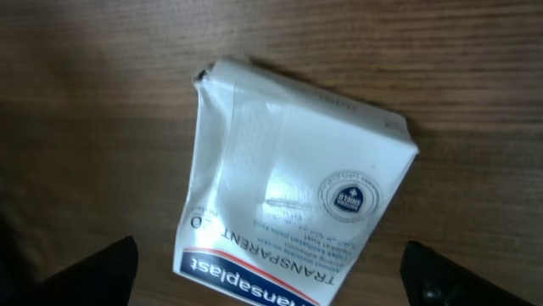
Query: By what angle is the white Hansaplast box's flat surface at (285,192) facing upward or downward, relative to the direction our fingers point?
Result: 3° upward
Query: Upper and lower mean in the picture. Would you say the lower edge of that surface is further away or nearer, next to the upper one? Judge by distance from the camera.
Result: further away
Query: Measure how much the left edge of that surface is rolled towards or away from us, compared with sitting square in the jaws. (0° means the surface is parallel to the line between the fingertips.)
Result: 14° away from us
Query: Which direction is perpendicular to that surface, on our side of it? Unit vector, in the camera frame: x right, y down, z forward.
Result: x=-0.25, y=0.35, z=-0.90
